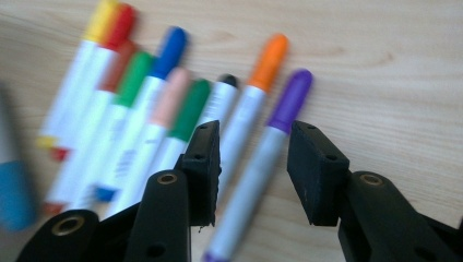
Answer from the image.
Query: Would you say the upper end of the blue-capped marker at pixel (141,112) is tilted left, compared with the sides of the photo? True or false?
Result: False
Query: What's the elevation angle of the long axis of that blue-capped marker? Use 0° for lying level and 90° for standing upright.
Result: 1°
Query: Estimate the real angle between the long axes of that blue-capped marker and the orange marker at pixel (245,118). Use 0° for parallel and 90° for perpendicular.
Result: 5°
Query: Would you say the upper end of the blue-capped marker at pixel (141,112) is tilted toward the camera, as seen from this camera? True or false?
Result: False
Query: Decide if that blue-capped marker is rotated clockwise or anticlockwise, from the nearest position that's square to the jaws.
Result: Clockwise
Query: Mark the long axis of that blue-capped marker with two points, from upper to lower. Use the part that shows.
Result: (181,28) and (101,200)
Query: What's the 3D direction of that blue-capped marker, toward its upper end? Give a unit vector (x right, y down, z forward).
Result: (0.33, -0.91, 0.23)
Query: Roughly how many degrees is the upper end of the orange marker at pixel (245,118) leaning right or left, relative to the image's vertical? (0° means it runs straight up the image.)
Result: 22° right
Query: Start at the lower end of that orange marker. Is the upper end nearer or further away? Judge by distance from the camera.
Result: Further away
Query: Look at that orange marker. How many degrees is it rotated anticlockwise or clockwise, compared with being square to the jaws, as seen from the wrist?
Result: 25° clockwise
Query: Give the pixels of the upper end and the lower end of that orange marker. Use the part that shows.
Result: (279,33) and (211,199)
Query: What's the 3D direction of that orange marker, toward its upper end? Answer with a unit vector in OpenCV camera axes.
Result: (0.38, -0.91, 0.17)
